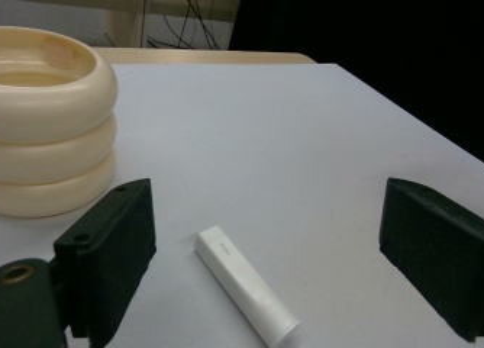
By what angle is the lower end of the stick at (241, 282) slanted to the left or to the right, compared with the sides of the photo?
To the right by 38°.
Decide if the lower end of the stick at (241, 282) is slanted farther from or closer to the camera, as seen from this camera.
Closer to the camera.
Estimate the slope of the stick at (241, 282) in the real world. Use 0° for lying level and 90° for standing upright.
1°.
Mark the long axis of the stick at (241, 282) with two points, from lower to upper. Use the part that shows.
(286, 338) and (201, 232)
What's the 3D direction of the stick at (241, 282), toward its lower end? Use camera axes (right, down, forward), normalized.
(0.62, 0.62, -0.49)
